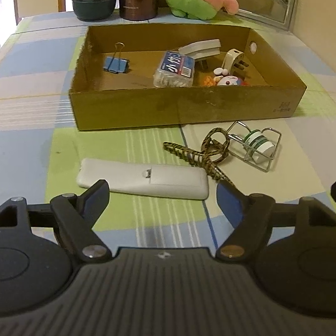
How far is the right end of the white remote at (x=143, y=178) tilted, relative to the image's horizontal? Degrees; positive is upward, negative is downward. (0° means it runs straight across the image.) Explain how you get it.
Ends: right (x=209, y=186); left (x=78, y=168)
Result: -8
